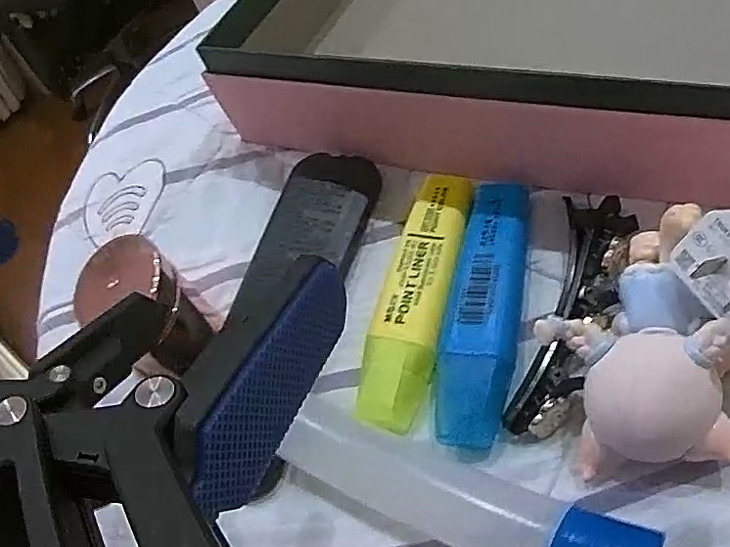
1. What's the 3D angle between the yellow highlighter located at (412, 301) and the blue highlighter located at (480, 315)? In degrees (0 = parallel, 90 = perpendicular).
3°.
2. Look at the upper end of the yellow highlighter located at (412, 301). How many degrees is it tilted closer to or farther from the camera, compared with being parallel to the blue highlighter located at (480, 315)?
2° closer.
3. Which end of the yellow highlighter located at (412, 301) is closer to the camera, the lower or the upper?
Lower.
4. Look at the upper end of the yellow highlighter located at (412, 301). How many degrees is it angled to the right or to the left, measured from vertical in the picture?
14° right.
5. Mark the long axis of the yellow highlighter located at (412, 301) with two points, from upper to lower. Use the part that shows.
(447, 173) and (382, 429)
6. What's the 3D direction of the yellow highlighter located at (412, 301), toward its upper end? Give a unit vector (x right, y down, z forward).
x=0.29, y=-0.87, z=0.40
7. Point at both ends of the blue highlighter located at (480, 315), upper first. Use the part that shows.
(503, 182) and (460, 448)
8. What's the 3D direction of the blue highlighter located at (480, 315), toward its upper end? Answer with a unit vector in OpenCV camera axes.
x=0.27, y=-0.86, z=0.44
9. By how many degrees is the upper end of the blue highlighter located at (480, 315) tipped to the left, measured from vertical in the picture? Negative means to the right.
-9
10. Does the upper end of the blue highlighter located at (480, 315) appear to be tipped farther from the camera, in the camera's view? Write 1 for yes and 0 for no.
1
